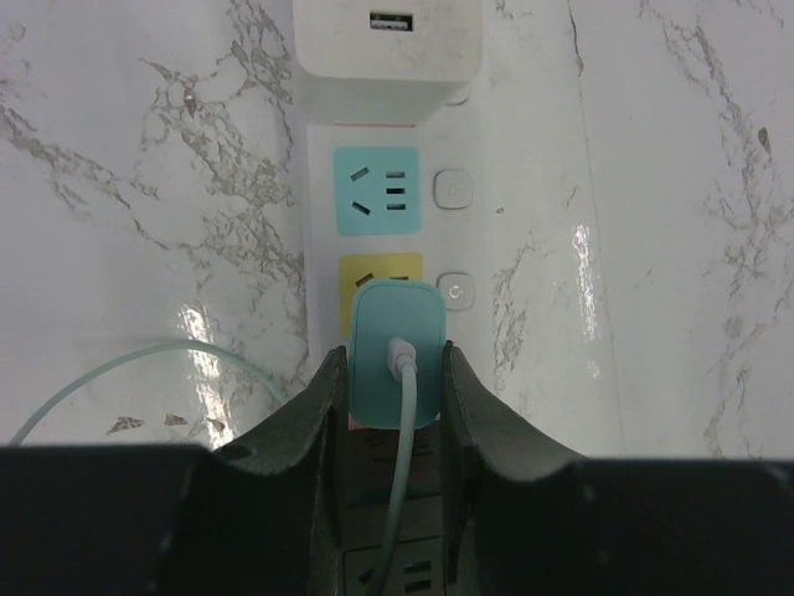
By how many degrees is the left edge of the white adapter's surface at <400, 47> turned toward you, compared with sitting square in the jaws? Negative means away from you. 13
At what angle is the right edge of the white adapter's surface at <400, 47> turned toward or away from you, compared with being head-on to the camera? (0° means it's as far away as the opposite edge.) away from me by 13°
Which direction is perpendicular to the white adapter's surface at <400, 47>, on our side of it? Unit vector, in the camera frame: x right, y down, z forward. x=0.20, y=0.10, z=-0.98
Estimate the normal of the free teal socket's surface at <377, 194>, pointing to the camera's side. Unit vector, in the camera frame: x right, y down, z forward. x=0.21, y=0.10, z=-0.97
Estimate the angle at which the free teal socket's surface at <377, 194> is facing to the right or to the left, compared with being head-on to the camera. to the right by 10°
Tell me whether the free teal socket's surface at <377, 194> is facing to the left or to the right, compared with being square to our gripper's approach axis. to the right
